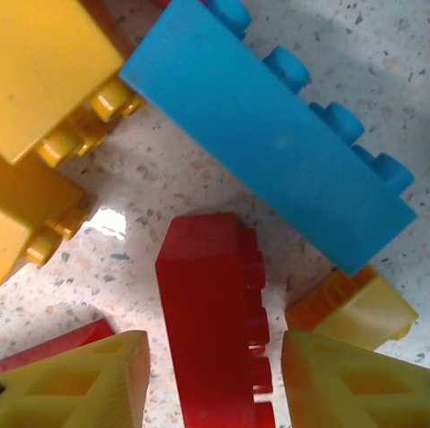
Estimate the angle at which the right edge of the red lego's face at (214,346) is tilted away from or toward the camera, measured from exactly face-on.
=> 2 deg toward
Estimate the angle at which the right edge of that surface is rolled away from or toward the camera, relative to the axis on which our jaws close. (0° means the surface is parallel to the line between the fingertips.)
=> 2 deg toward
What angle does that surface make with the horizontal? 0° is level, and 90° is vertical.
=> 1 deg
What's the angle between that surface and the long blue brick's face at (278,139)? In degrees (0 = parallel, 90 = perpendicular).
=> 2 deg
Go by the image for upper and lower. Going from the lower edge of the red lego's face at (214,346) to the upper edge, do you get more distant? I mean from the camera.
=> No
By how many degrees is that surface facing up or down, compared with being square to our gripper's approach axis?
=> 8 deg up
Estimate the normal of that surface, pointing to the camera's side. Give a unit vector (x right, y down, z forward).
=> x=-0.03, y=0.30, z=-0.95
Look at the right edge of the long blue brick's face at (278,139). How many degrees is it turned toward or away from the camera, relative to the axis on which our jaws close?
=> 1 deg toward
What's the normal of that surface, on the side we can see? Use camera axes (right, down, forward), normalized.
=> x=0.00, y=0.32, z=-0.95
